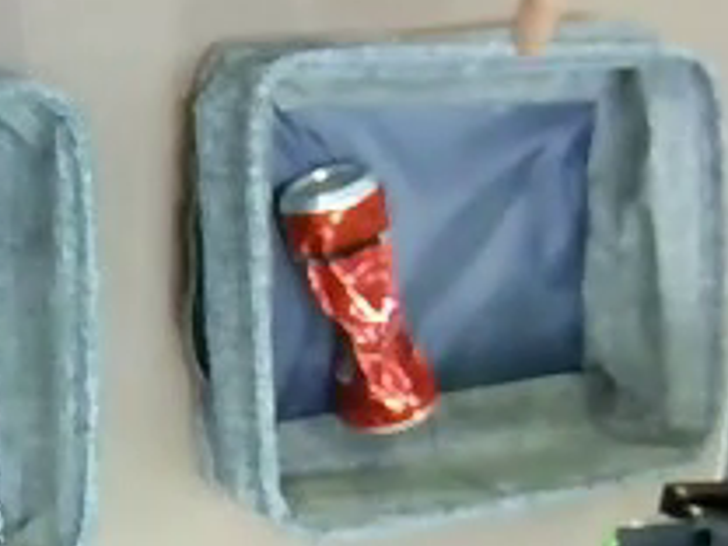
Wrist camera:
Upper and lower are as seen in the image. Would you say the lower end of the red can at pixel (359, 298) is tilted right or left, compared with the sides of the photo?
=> right
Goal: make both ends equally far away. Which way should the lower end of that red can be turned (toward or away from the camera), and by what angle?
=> turn it 22° toward the camera
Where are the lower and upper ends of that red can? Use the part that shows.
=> (393, 432) and (322, 166)
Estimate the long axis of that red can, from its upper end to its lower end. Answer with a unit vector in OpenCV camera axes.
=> x=0.25, y=0.90, z=0.35
